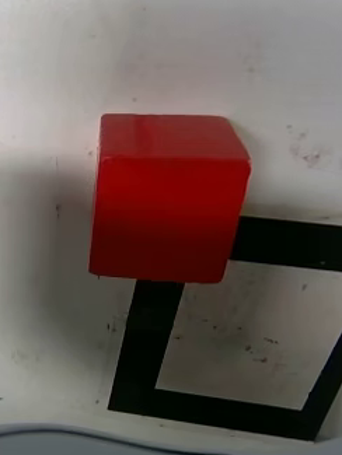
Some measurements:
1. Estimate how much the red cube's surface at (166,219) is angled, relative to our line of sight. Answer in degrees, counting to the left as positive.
-6
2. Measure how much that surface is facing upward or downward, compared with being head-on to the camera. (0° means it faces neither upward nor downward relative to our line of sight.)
27 degrees down.
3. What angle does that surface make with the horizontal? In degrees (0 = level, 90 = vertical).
1 degree.
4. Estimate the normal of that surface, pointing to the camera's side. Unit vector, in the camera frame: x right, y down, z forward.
[0.10, 0.46, -0.88]
